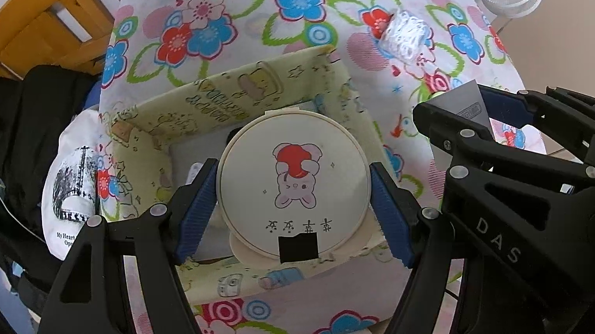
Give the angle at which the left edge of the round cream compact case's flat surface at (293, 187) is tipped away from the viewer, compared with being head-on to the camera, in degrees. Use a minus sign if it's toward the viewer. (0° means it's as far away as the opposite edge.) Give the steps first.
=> Normal (right, down, forward): (0.06, -0.11, -0.99)
Result: -2
